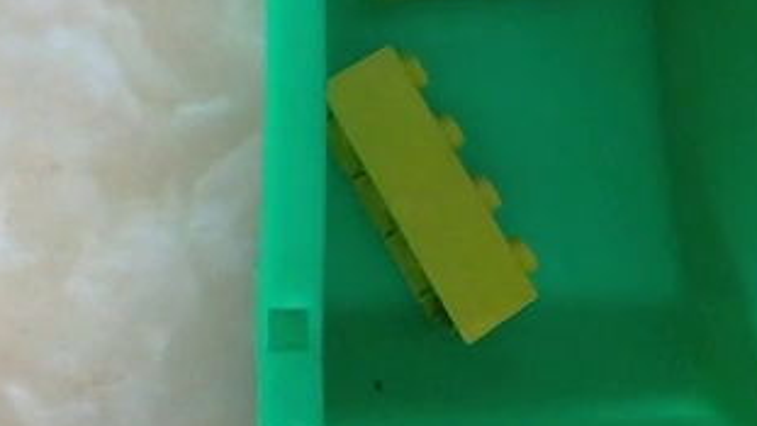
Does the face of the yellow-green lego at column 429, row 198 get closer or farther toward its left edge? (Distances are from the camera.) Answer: Closer.
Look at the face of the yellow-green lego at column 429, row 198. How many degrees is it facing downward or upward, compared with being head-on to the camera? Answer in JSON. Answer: {"direction": "up", "degrees": 1}
